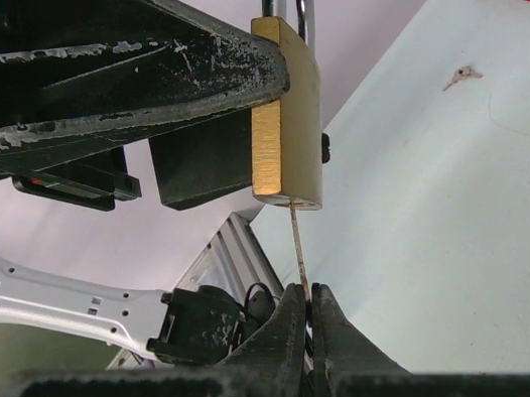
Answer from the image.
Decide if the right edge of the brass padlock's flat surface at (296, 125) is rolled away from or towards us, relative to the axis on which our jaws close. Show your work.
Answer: Normal (right, down, forward): [0.86, 0.00, -0.51]
Line between the fingertips: [0.99, 0.00, -0.11]
Result: away
